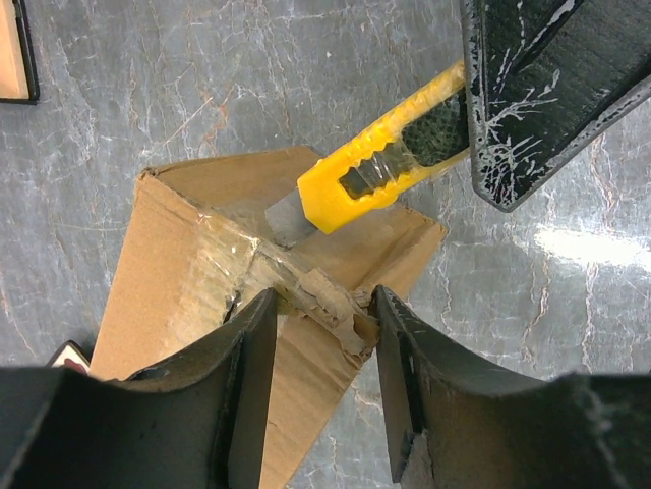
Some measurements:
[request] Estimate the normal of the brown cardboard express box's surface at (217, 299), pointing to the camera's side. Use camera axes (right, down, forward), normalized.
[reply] x=-0.35, y=0.24, z=-0.91
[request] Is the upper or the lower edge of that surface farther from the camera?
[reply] Lower.
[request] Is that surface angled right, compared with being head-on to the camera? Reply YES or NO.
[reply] NO
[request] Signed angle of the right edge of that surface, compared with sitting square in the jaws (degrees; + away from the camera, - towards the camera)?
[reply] -19
